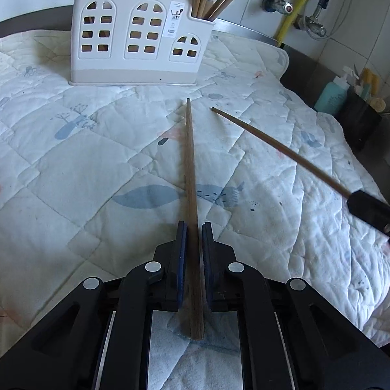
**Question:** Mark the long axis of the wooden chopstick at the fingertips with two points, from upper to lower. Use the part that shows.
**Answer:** (188,98) and (197,340)

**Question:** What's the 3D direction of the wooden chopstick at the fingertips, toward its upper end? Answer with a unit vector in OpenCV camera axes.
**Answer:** [-0.04, -0.82, 0.57]

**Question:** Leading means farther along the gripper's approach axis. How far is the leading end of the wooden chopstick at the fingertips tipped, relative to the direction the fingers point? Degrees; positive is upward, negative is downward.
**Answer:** 35

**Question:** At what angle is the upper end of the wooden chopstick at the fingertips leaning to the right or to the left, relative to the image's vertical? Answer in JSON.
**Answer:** {"direction": "left", "degrees": 2}

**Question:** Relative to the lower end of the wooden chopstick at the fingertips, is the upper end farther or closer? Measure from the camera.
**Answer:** farther

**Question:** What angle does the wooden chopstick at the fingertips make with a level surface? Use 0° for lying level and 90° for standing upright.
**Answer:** 1°

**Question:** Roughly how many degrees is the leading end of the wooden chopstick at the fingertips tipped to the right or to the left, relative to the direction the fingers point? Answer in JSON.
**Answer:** {"direction": "left", "degrees": 2}

